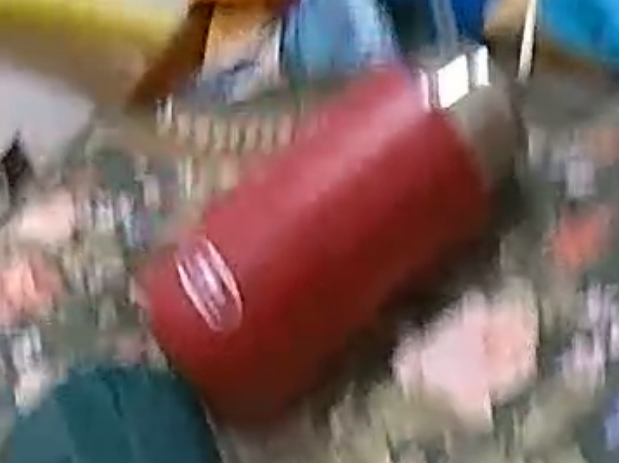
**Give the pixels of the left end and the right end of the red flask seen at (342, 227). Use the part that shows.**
(190, 387) and (508, 80)

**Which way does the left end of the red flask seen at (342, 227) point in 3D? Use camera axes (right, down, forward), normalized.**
(-0.75, 0.66, -0.09)

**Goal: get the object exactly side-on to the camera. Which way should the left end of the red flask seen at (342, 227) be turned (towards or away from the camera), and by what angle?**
Turn it away from the camera by 7°.

